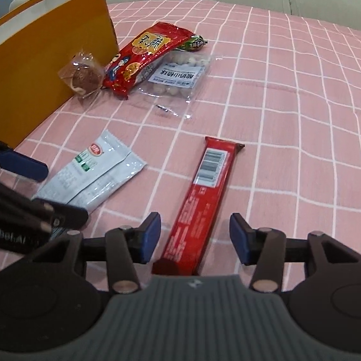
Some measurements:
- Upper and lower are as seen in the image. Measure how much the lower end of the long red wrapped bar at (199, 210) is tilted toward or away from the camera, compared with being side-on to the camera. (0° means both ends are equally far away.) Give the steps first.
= Ends: lower (173, 281); upper (224, 137)
Axis, upper to lower (right, down, forward): x=-0.35, y=0.83, z=-0.43
Result: 23° toward
